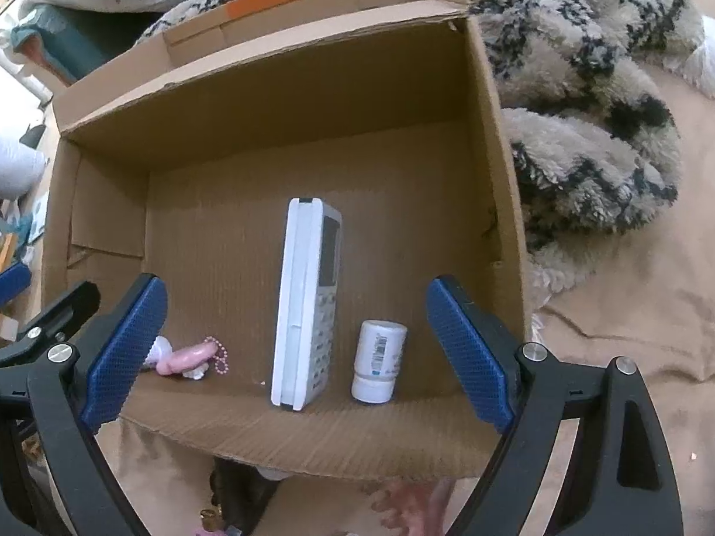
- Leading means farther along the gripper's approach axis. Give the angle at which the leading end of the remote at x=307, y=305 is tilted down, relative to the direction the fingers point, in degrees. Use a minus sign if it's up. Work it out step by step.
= Ends: upper x=319, y=198; lower x=294, y=411
Axis, lower to upper (right, down, forward): (0.09, -0.99, 0.05)
Fingers: (-0.15, -0.48, 0.87)
Result: -60
